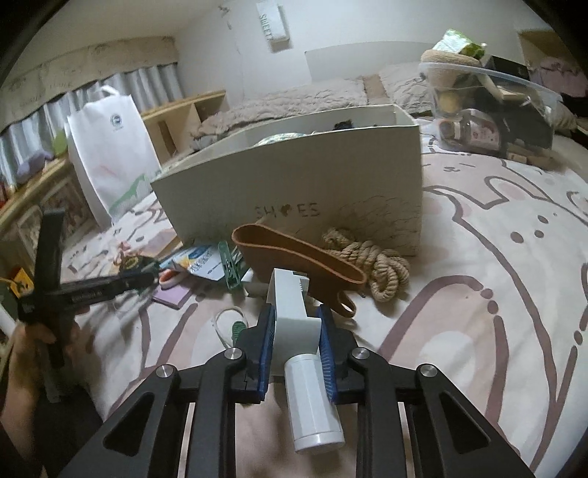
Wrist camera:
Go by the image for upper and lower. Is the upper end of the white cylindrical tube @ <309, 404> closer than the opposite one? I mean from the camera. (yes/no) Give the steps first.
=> Ends: upper <298, 355>; lower <320, 452>
Axis, lower to upper (right, down, forward): x=-0.12, y=-0.26, z=0.96
Result: no
